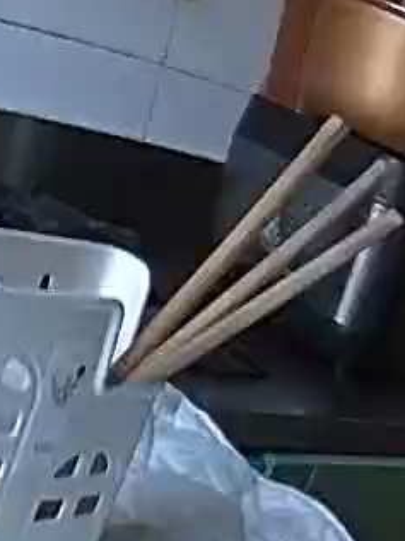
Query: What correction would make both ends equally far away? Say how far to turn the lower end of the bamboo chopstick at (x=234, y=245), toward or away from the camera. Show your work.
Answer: Ends: lower (x=121, y=370); upper (x=342, y=118)
Axis, upper to lower (right, down, forward): x=-0.66, y=0.71, z=0.25
Result: turn it toward the camera by 12 degrees
